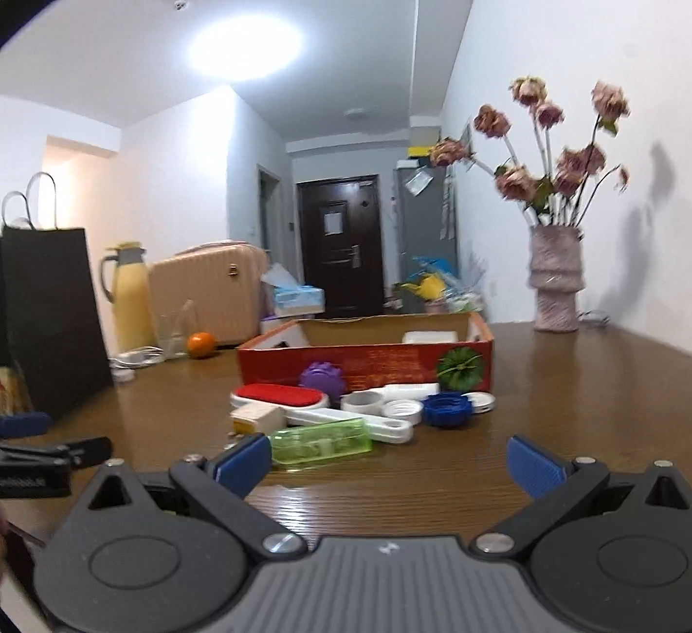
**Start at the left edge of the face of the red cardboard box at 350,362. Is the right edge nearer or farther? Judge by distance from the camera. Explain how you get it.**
Normal (right, down, forward): (-0.23, 0.19, -0.95)
Result: Nearer.

